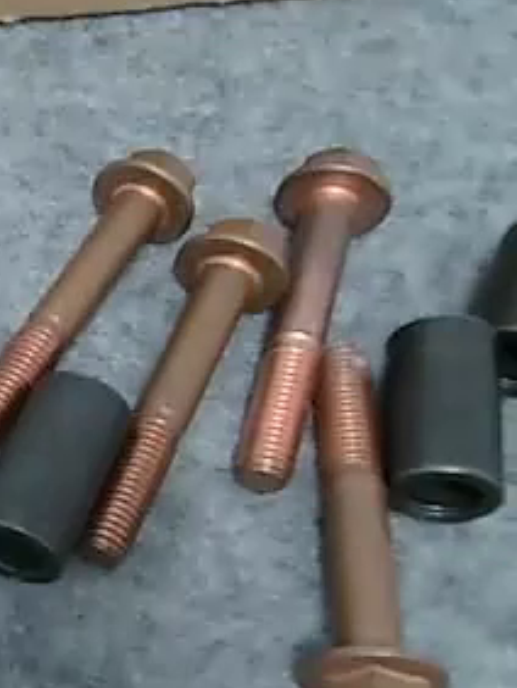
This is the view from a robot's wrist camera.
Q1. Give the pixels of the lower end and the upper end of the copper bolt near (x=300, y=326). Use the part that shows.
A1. (x=258, y=492) and (x=343, y=149)

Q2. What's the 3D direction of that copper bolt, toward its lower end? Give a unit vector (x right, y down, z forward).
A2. x=-0.17, y=0.79, z=-0.59

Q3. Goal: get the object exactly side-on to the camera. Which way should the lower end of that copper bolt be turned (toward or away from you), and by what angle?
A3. Turn it away from me by 38°.

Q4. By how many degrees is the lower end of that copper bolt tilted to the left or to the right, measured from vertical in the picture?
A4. To the left by 14°.

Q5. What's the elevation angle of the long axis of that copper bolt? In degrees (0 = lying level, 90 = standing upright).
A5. 4°.

